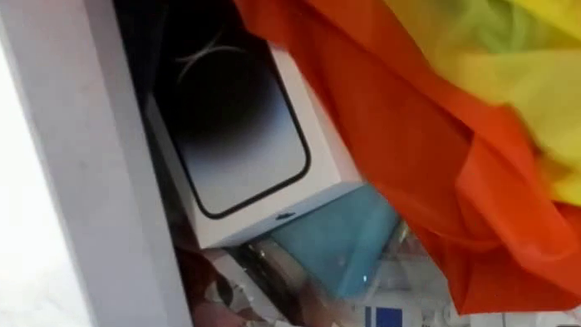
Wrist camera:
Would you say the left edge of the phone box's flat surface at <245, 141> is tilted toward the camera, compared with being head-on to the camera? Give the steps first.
Normal (right, down, forward): [-0.55, -0.02, -0.84]
Result: no
